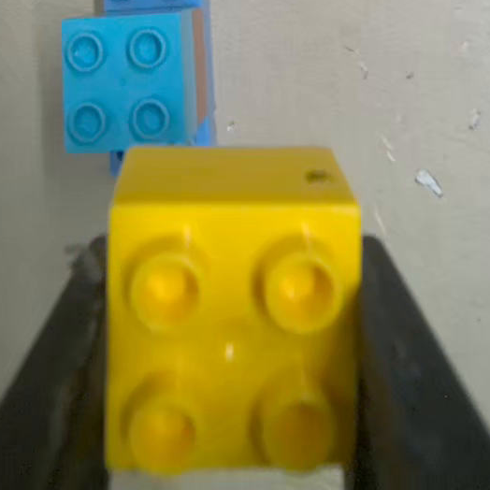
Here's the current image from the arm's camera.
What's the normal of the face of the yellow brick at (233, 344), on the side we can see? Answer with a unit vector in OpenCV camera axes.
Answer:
(0.09, 0.42, -0.90)
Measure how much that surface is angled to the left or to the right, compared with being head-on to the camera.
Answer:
right by 5 deg
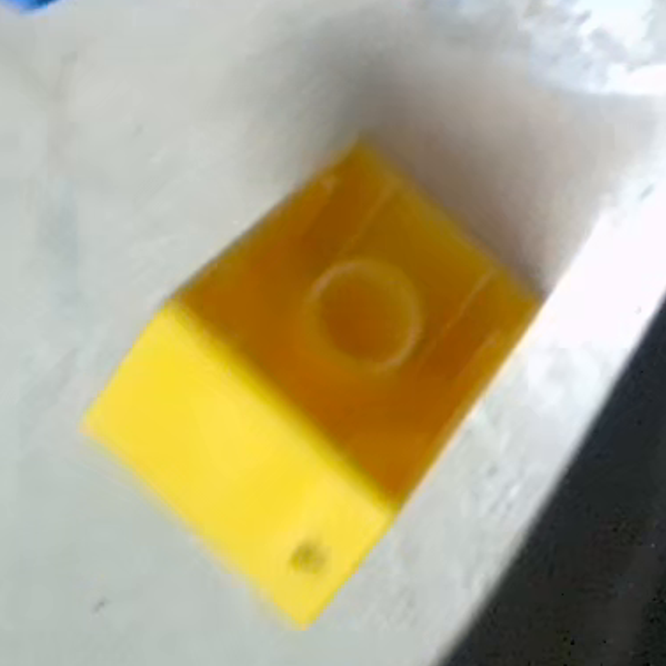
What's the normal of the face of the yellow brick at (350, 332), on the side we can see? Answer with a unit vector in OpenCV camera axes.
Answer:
(0.39, -0.52, -0.76)
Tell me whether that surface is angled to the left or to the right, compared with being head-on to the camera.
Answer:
right
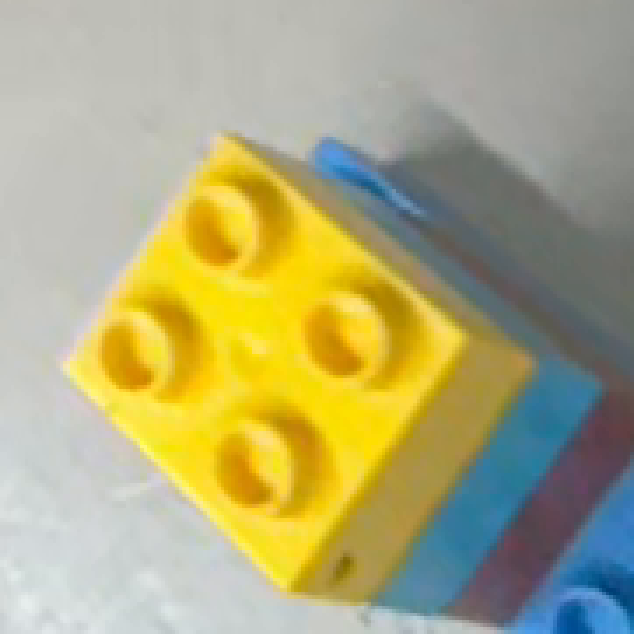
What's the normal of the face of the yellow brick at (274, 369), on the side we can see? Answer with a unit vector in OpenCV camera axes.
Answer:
(-0.32, -0.08, -0.94)
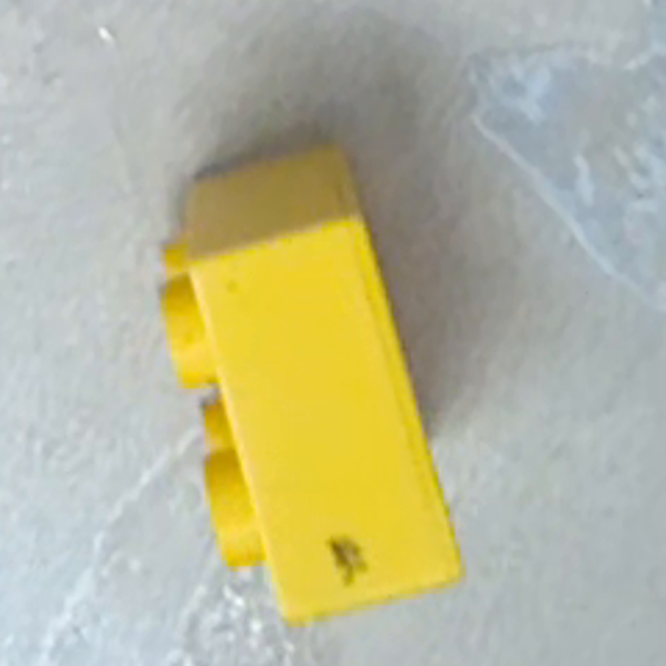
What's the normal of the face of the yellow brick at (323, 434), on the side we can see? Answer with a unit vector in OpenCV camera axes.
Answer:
(0.06, 0.25, -0.97)
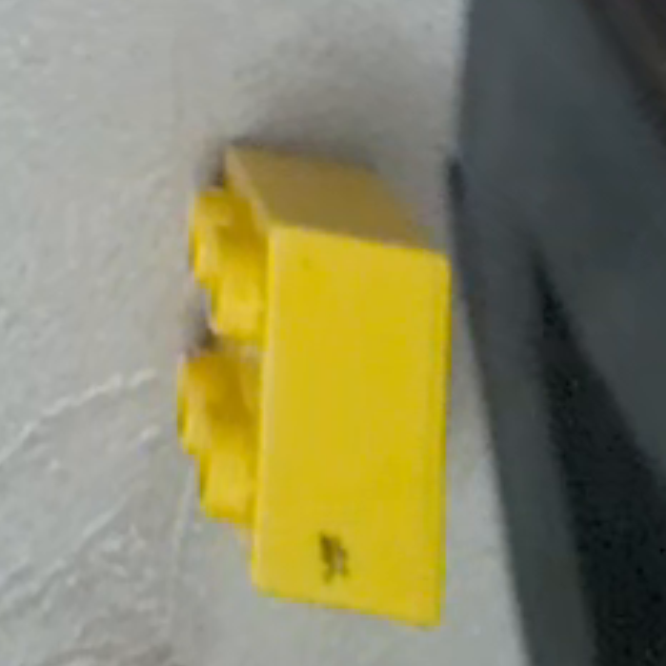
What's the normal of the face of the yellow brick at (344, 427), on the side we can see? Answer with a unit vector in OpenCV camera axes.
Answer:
(0.20, 0.25, -0.95)
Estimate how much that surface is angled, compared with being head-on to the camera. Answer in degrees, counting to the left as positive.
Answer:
-12
